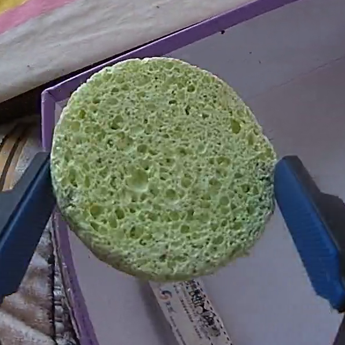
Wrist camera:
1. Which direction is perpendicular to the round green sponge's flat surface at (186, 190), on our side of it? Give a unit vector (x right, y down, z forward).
[0.23, -0.22, -0.95]
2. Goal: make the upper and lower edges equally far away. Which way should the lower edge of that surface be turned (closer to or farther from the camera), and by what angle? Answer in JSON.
{"turn": "farther", "degrees": 10}
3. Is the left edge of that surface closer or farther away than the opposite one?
closer
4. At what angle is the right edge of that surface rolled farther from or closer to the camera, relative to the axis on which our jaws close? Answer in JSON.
{"direction": "farther", "degrees": 13}
